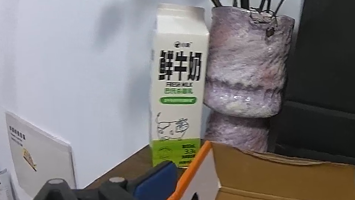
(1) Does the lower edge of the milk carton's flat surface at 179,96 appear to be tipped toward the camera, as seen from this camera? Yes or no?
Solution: no
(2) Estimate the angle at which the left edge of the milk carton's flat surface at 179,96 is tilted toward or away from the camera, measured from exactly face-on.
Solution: 9° toward the camera
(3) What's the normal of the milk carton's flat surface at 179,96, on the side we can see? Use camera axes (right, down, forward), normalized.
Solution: [0.15, 0.28, -0.95]
